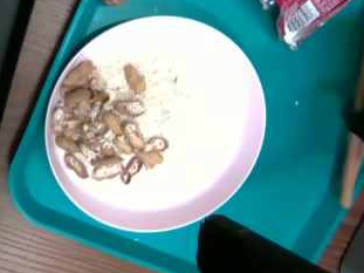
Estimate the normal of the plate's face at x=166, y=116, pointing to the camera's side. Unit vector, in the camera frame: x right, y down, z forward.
[0.43, 0.30, -0.85]
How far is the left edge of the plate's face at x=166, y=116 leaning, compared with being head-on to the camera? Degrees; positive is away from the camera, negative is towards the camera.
-25
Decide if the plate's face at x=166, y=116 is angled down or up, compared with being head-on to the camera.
Down.
